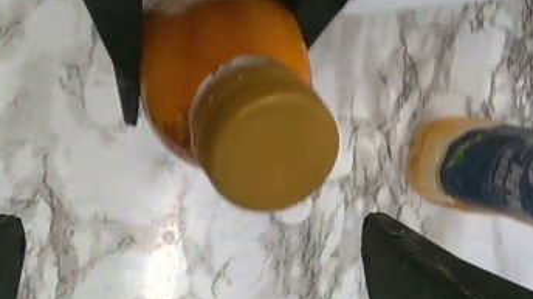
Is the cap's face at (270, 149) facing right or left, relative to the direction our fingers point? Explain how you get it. Normal (right, down, forward): (0.29, 0.42, -0.86)
Fingers: (-0.06, -0.77, 0.64)
Result: Right.
